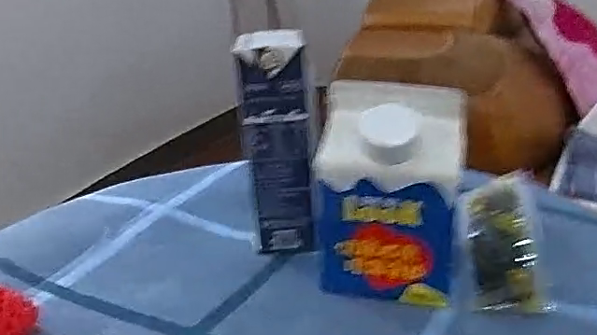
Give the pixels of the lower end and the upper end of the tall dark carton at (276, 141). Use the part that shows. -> (284, 254) and (266, 29)
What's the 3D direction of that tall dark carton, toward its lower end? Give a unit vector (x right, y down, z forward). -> (0.05, 0.93, 0.37)
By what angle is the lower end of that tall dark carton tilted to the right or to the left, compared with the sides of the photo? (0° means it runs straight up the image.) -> 5° to the right
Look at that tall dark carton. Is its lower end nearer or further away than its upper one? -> further away
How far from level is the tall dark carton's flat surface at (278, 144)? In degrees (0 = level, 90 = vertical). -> 89°
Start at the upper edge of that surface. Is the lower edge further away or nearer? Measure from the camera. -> further away
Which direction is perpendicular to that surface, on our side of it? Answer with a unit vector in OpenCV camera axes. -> (0.02, 0.36, -0.93)
